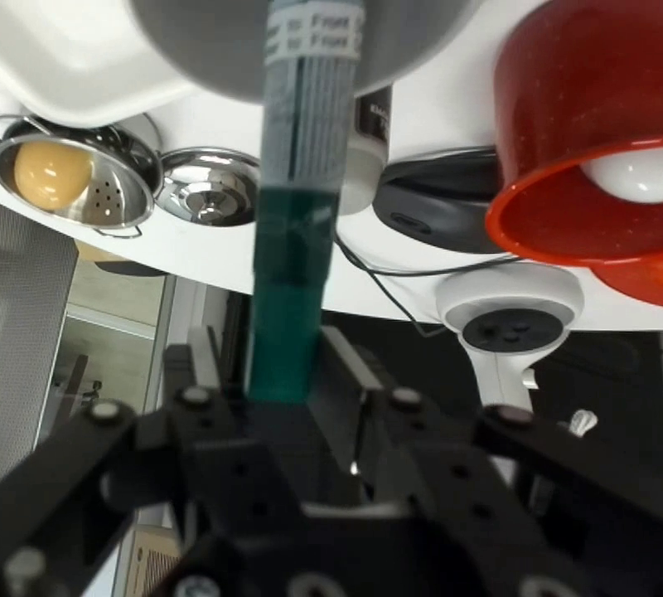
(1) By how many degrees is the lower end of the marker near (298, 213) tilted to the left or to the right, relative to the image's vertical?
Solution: Left by 6 degrees
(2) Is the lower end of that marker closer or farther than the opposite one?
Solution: Farther
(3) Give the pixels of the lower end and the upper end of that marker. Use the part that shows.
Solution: (278, 405) and (319, 0)
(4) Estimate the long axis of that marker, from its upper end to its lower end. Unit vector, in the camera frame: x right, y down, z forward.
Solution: [-0.12, 0.91, 0.39]
